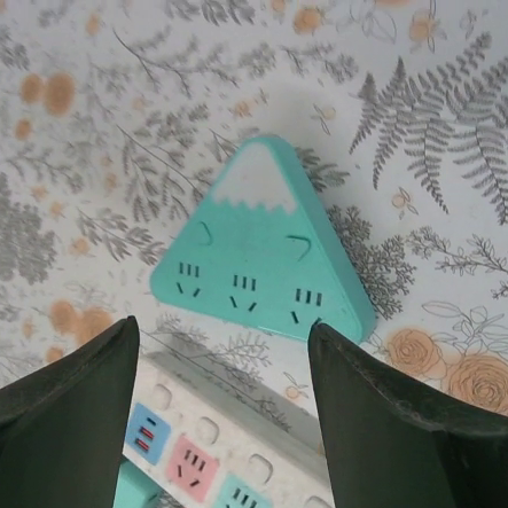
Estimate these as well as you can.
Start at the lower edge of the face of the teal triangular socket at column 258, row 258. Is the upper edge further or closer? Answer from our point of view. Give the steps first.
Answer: Normal (right, down, forward): [-0.46, 0.15, -0.88]
Result: closer
